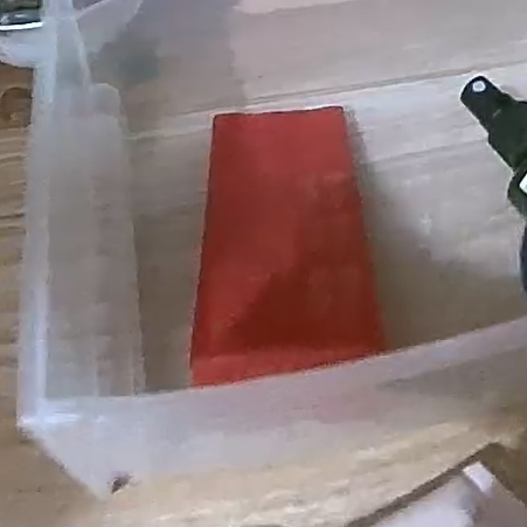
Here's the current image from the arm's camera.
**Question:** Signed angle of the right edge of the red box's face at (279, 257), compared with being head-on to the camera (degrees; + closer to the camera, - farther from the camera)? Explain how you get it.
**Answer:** Normal (right, down, forward): [0.01, -0.72, -0.70]
Result: -2

